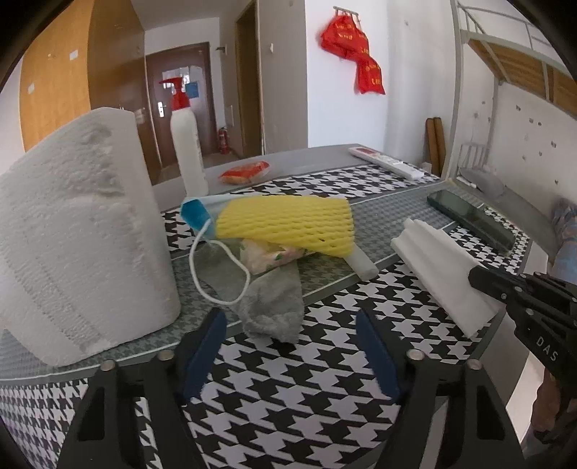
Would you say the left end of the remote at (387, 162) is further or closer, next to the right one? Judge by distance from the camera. Further
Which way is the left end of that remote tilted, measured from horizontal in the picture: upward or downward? Upward
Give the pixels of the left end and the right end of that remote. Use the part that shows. (349, 147) and (423, 179)
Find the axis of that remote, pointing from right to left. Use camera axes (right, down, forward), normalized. x=-0.45, y=-0.51, z=0.73
